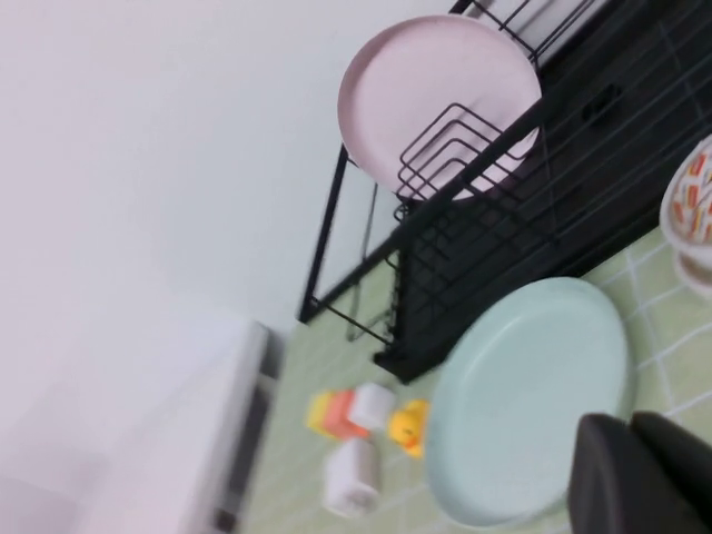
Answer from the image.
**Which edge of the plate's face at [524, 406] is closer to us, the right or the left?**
the right edge

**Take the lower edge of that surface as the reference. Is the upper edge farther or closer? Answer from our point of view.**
farther

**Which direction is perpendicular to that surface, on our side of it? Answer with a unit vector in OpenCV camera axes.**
x=-0.79, y=-0.47, z=-0.39

